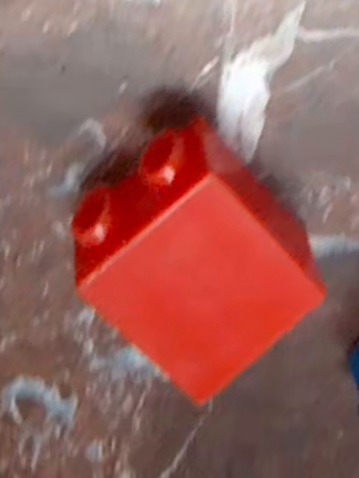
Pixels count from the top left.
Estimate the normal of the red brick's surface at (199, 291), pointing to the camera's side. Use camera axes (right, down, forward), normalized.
x=0.14, y=0.66, z=-0.73
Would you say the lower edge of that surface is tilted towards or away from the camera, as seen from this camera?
Away
